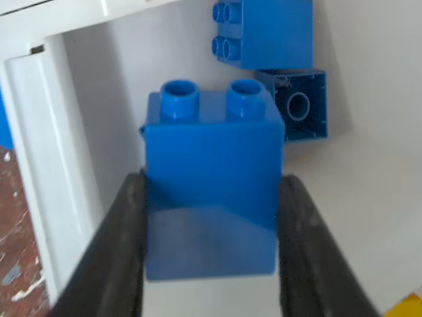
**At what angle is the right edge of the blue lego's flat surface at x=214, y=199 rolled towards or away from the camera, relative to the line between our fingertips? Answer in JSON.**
{"direction": "away", "degrees": 2}

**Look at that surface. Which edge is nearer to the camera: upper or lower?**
upper

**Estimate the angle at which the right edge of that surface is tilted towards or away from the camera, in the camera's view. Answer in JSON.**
{"direction": "away", "degrees": 5}

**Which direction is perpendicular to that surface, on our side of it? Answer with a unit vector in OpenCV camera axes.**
(0.05, 0.57, -0.82)

